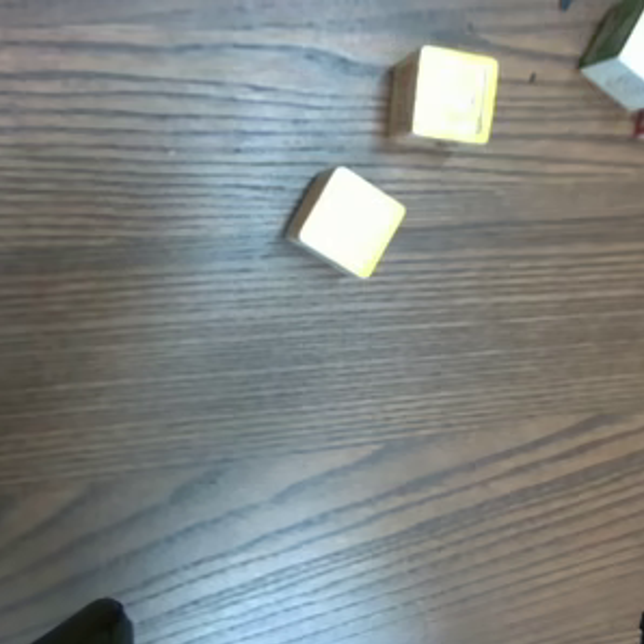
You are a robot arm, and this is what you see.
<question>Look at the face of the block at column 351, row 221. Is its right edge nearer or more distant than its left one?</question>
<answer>More distant</answer>
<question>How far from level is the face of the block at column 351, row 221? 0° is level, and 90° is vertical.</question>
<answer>0°</answer>
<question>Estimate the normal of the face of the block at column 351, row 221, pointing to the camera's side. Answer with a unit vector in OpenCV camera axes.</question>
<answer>[0.19, 0.13, -0.97]</answer>
